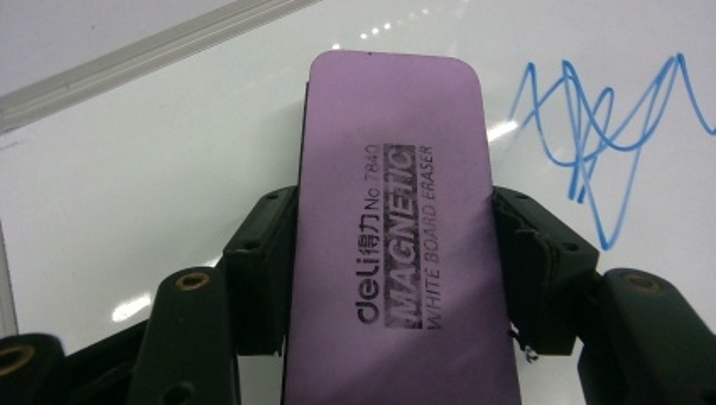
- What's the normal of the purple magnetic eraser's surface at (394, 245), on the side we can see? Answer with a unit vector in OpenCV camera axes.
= (0.04, -0.33, -0.94)
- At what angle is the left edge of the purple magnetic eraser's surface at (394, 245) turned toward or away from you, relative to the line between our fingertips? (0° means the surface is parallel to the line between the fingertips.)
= Toward by 2 degrees
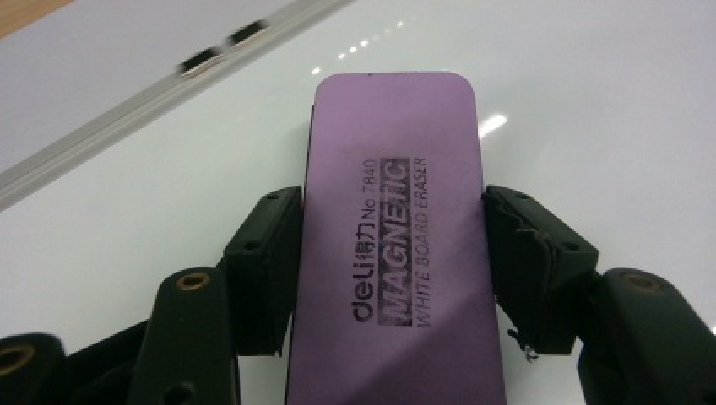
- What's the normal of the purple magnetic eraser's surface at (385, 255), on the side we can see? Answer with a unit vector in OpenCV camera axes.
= (-0.06, -0.38, -0.92)
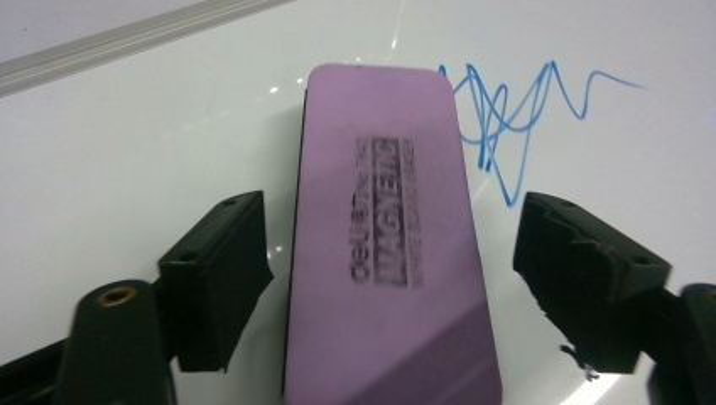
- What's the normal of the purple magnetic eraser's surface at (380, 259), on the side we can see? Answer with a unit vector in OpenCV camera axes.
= (0.10, -0.47, -0.88)
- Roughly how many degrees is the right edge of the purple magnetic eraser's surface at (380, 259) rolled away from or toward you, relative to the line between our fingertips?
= Away by 5 degrees
